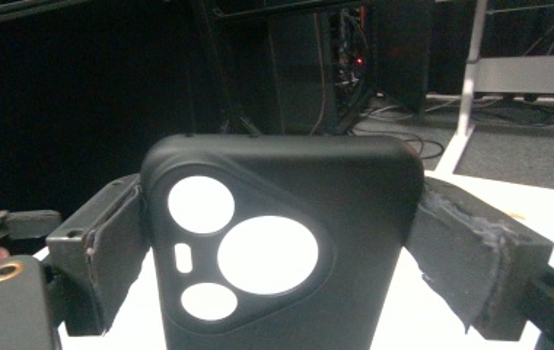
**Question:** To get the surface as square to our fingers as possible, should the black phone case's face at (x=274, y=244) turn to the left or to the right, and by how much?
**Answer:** Turn it 1° left

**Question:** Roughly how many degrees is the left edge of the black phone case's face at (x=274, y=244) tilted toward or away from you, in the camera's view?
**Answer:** 7° toward

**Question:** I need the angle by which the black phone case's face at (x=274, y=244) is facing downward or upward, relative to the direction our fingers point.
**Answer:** 0°

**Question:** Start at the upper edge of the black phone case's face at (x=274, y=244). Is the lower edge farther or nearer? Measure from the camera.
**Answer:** Farther

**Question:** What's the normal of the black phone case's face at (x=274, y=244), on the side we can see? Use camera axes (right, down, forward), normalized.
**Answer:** [0.12, 0.32, -0.94]

